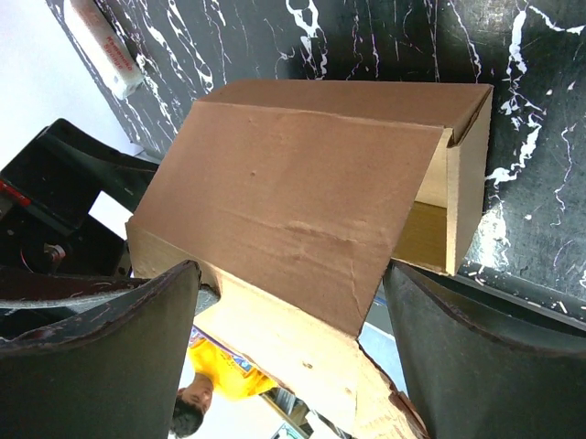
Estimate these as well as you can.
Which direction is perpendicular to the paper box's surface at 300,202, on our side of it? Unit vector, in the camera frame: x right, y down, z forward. x=-0.45, y=-0.44, z=-0.78
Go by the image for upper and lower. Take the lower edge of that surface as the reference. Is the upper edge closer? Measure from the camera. no
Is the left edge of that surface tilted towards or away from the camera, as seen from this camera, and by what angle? away from the camera by 29°
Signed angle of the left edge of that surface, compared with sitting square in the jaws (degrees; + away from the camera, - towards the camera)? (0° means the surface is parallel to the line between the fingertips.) 26
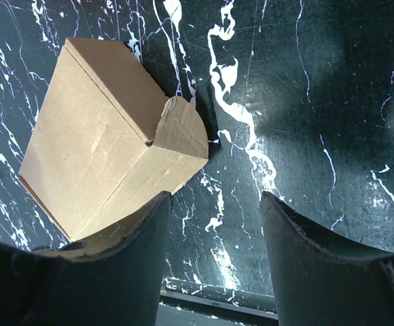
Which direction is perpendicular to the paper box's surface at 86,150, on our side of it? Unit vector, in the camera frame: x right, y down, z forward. x=-0.52, y=0.34, z=-0.78
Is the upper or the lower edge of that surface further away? the lower edge
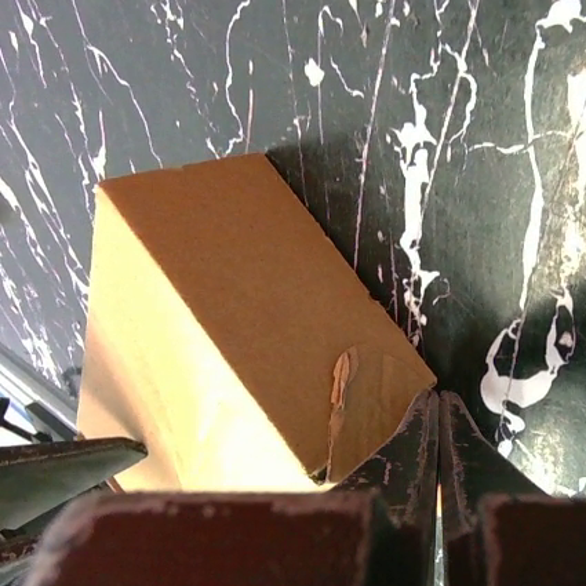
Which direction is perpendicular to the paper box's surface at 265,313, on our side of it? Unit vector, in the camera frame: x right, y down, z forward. x=0.32, y=-0.54, z=-0.78
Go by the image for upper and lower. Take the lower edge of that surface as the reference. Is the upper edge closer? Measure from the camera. no
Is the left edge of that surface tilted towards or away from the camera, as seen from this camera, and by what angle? towards the camera by 19°
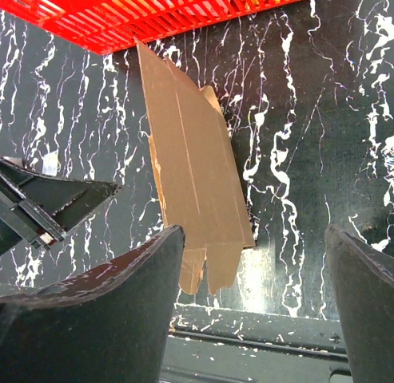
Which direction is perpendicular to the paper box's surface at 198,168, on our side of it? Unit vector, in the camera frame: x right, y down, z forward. x=0.85, y=-0.28, z=-0.44
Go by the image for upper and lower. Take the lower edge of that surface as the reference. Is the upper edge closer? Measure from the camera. no
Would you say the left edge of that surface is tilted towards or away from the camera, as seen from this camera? towards the camera
